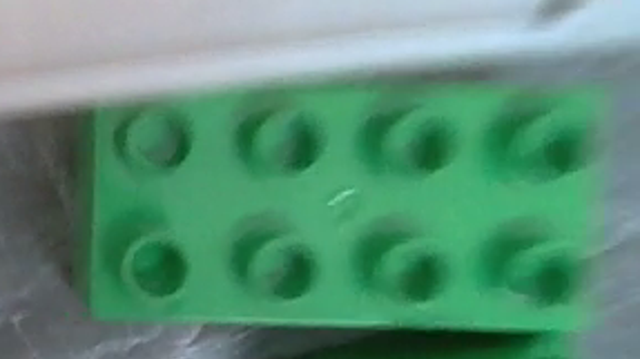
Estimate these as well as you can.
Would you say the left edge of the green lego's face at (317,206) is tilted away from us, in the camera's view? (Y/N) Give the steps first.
Normal (right, down, forward): (0.36, 0.06, -0.93)
Result: N
